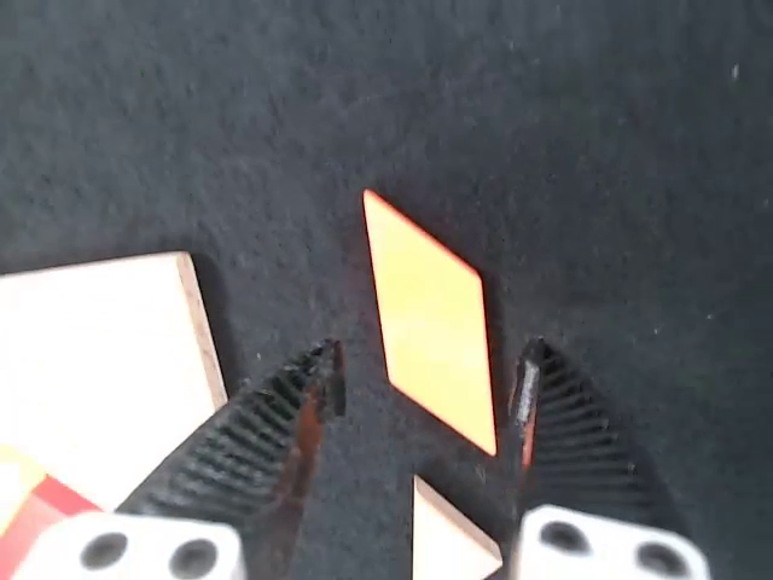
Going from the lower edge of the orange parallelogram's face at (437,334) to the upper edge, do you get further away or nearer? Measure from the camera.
nearer
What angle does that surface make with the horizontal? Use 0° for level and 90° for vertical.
5 deg
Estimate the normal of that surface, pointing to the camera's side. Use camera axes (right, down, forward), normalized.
x=-0.15, y=0.30, z=-0.94
